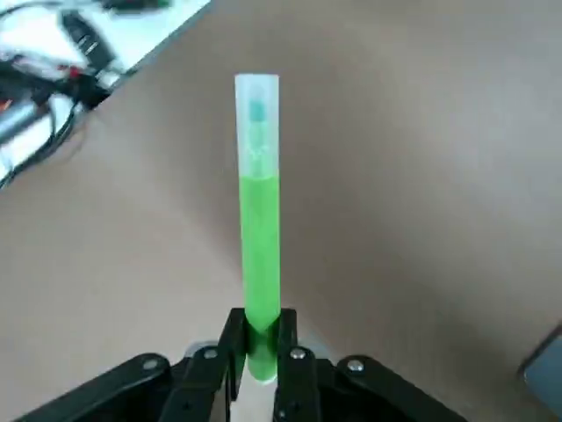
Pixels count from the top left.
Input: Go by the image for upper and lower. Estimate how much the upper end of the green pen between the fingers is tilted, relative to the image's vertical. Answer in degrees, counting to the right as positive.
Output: -2
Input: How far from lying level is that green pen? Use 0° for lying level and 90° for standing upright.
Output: 20°
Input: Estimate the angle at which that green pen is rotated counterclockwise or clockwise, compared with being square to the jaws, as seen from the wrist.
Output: 0°
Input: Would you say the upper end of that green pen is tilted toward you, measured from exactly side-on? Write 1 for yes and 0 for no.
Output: 1
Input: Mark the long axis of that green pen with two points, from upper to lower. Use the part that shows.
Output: (256, 74) and (265, 381)
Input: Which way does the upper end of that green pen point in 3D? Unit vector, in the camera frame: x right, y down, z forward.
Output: x=-0.01, y=-0.97, z=-0.26
